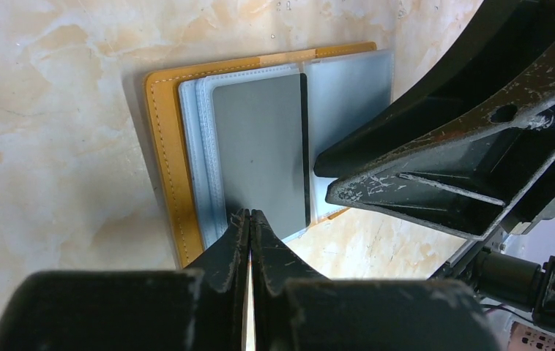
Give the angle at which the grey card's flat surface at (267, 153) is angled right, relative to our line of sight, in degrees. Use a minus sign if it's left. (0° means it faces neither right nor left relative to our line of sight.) 39
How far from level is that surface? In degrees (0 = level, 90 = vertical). 3 deg.
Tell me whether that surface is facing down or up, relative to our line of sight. Down.
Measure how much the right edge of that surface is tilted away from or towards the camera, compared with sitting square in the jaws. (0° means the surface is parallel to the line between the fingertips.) Away from the camera by 36 deg.
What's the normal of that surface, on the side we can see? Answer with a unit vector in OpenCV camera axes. x=0.65, y=0.20, z=-0.74
